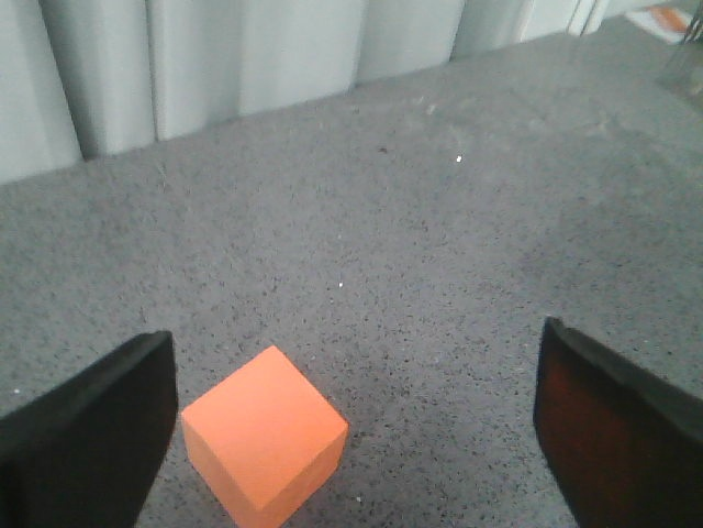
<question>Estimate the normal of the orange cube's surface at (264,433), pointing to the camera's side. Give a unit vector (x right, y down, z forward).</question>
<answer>x=0.16, y=-0.64, z=-0.75</answer>
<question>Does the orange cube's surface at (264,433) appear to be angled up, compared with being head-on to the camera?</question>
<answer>yes</answer>
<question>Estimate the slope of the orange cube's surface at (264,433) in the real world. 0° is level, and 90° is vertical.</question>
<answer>3 degrees</answer>
